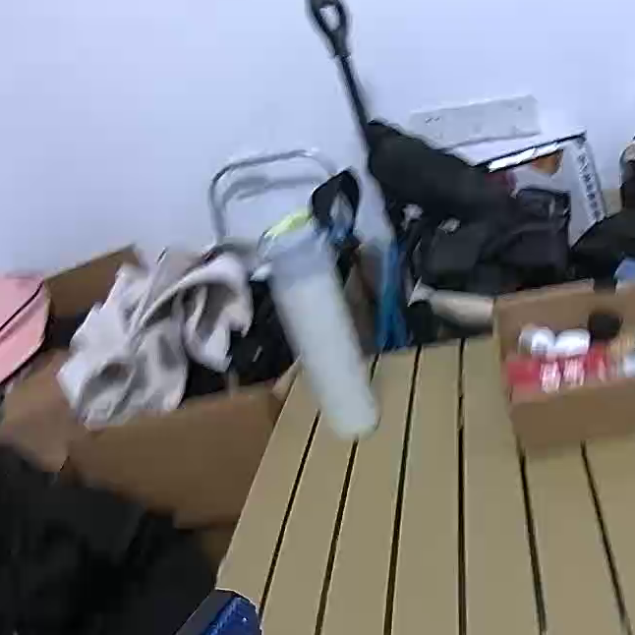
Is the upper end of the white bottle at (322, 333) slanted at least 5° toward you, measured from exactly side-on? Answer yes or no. Yes
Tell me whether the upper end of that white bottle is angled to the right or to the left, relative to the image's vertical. Left
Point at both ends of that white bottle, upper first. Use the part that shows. (288, 229) and (359, 437)
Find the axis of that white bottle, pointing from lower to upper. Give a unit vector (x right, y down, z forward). x=-0.30, y=-0.88, z=-0.37
